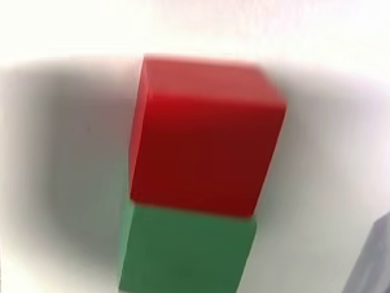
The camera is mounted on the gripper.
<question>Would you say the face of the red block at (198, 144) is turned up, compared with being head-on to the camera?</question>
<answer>no</answer>
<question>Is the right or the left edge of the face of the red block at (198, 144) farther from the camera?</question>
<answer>the right edge</answer>
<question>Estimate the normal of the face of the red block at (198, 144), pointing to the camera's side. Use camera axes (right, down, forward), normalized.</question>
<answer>(0.12, 0.47, -0.88)</answer>
